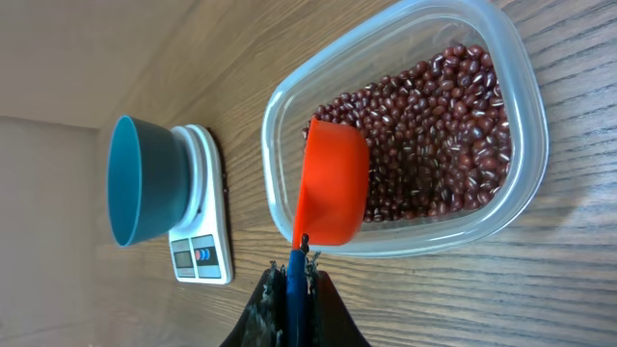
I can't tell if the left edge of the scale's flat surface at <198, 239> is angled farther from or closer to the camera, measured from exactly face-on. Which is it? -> Farther from the camera.
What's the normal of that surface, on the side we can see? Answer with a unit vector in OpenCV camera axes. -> [-0.69, 0.06, -0.72]
